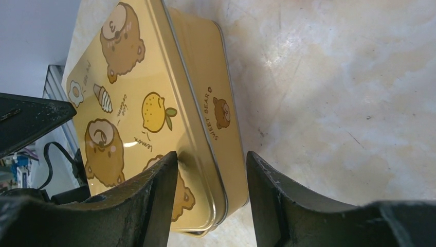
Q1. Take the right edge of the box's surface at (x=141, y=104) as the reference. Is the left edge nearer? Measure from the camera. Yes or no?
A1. no

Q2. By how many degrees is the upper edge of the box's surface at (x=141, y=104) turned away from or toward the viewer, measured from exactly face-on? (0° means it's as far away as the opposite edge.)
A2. toward the viewer by 8 degrees

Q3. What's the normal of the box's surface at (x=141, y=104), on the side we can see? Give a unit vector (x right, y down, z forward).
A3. [-0.61, 0.13, -0.78]

